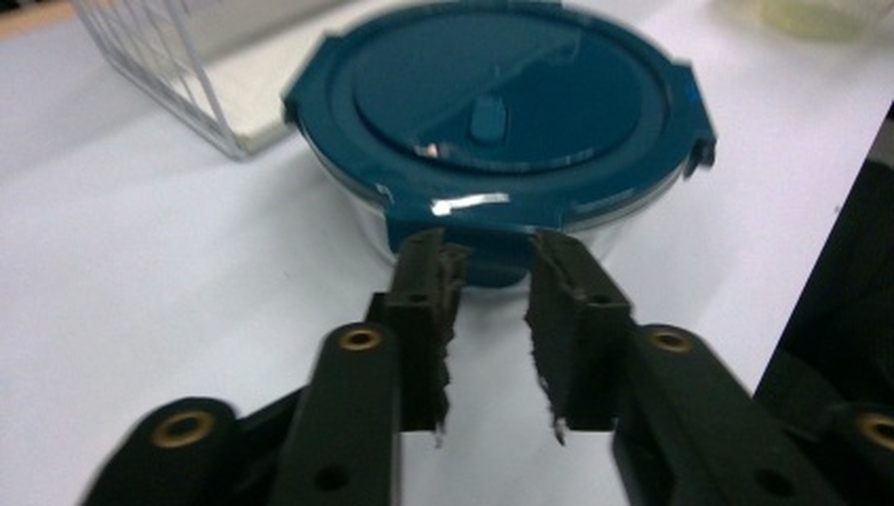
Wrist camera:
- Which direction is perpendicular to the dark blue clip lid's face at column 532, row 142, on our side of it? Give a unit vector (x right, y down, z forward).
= [0.01, -0.61, -0.79]
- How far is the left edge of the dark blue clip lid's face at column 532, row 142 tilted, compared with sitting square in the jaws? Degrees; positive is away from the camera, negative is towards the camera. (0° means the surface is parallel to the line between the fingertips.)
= 0
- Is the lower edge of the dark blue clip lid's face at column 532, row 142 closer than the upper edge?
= yes
